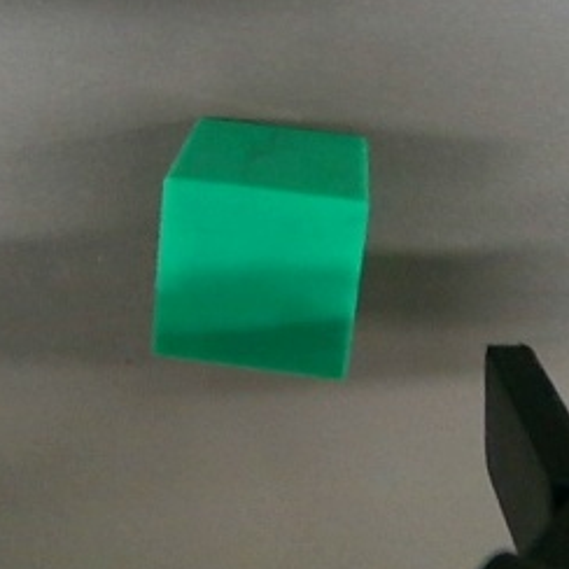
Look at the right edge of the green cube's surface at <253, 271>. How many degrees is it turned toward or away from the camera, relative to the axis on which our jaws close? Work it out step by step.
Normal (right, down, forward): (-0.12, 0.43, -0.89)
Line between the fingertips: (1.00, -0.02, 0.01)
Result: 7 degrees toward the camera.
